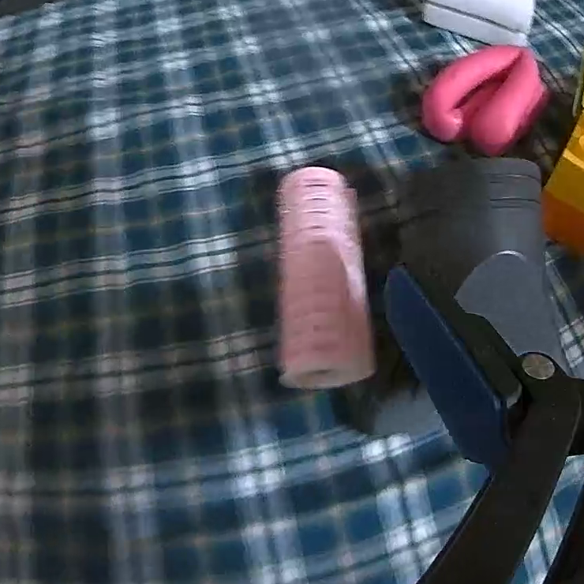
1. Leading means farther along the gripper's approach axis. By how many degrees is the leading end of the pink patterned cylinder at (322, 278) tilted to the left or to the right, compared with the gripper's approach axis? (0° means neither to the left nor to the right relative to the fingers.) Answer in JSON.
{"direction": "right", "degrees": 7}
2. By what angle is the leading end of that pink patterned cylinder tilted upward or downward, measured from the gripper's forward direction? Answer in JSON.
{"direction": "up", "degrees": 30}
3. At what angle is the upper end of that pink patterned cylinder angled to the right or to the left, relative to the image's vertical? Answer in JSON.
{"direction": "left", "degrees": 2}
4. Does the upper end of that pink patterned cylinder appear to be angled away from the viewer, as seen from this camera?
Yes
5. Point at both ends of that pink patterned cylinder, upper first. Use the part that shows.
(315, 166) and (324, 388)
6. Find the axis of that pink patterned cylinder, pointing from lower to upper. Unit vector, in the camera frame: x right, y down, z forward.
(-0.02, -0.91, 0.42)
